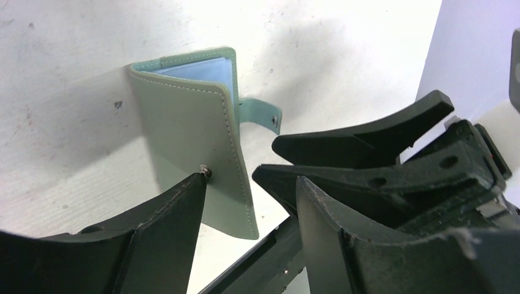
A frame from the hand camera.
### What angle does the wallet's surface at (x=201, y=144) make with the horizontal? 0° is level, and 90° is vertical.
76 degrees

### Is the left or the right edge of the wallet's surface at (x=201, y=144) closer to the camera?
right

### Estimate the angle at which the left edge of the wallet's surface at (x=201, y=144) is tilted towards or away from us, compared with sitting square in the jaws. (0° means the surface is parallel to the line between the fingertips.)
away by 32 degrees

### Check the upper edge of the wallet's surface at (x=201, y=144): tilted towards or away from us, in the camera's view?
towards

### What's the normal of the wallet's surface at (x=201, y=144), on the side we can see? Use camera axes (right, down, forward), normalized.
(-0.54, 0.46, -0.70)

